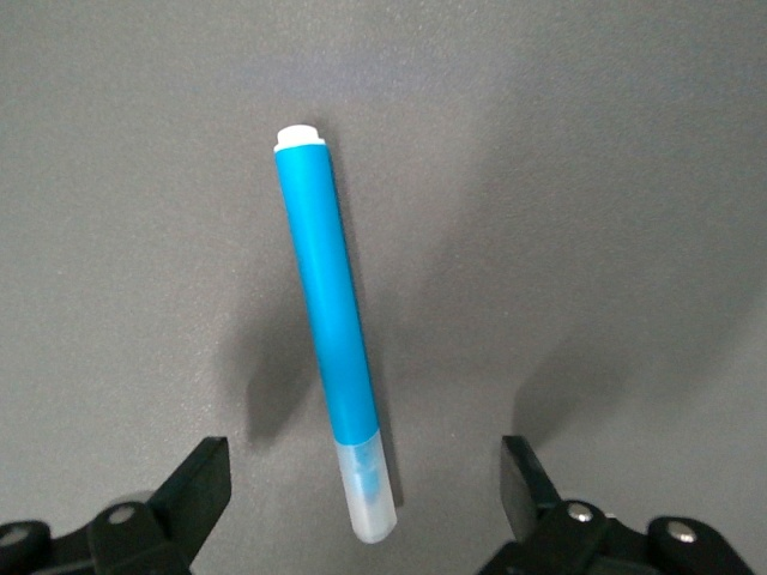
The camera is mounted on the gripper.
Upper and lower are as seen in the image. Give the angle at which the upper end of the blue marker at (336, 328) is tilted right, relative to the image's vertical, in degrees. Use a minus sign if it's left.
-10
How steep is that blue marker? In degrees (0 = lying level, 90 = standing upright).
3°
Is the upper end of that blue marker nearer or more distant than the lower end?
Nearer
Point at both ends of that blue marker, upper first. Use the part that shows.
(299, 125) and (376, 542)
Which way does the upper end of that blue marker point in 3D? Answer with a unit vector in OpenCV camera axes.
x=-0.15, y=-0.97, z=-0.20
